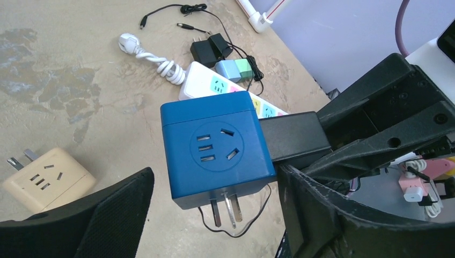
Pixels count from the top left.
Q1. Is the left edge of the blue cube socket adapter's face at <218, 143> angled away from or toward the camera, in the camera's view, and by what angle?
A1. Toward the camera by 2°

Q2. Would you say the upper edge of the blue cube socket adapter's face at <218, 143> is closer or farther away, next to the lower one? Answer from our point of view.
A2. Farther away

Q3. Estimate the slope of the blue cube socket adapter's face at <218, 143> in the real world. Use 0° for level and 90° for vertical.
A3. 29°

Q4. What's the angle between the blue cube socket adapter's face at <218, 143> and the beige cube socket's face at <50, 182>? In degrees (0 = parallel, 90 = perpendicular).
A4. 29°

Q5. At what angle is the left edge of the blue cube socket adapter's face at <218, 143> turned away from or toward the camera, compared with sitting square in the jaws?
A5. Toward the camera by 4°

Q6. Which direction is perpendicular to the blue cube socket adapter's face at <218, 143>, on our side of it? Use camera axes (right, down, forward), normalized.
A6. [0.07, -0.40, -0.91]

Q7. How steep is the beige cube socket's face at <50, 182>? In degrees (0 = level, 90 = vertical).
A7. 0°

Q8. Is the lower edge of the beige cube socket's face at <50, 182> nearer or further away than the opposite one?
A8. Nearer

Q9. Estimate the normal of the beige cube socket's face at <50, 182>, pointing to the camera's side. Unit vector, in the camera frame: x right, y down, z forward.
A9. [0.54, -0.34, -0.77]

